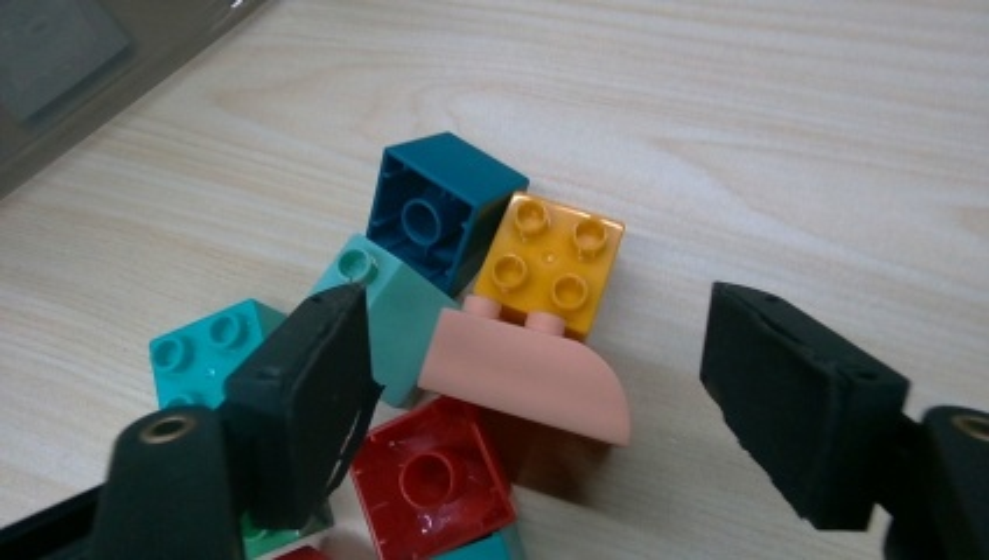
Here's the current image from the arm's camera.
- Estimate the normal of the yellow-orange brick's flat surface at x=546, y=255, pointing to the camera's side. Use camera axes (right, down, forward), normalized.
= [-0.07, -0.27, -0.96]
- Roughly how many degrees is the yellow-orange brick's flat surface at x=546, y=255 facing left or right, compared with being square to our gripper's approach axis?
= left by 6 degrees
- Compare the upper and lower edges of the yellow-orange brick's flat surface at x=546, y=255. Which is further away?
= upper
